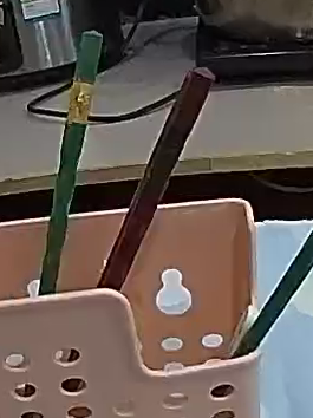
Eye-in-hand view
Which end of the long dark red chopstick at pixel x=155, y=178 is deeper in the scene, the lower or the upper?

Lower.

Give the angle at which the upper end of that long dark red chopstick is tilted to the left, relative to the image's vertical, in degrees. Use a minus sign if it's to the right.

-23

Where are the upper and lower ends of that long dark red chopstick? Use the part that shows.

x=204, y=68 and x=107, y=290

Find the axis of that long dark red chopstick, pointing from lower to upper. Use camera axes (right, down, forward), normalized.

(0.37, -0.84, -0.39)

